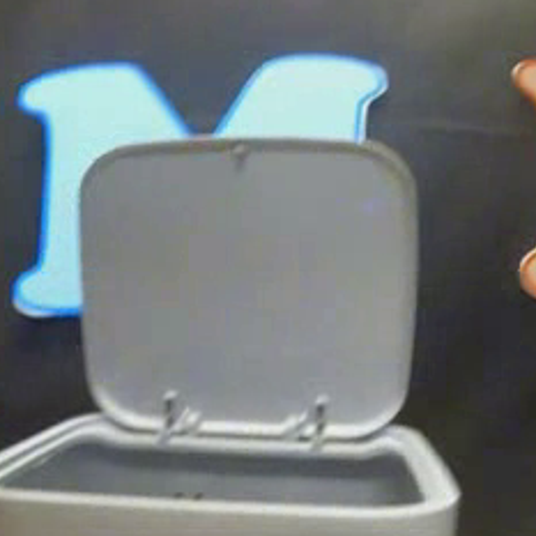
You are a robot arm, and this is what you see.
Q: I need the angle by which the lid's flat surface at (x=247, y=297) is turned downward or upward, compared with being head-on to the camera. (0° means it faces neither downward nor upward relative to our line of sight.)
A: down by 6°
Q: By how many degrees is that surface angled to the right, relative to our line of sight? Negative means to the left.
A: -6
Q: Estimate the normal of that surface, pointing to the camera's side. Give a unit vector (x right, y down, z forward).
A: x=-0.07, y=0.05, z=-1.00
